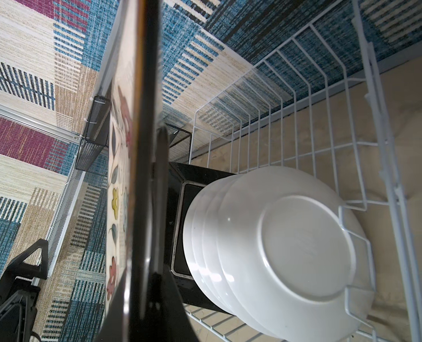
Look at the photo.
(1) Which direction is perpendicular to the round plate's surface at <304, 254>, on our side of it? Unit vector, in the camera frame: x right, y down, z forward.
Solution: x=0.35, y=-0.34, z=-0.87
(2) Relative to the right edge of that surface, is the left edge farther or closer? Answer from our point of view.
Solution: Closer
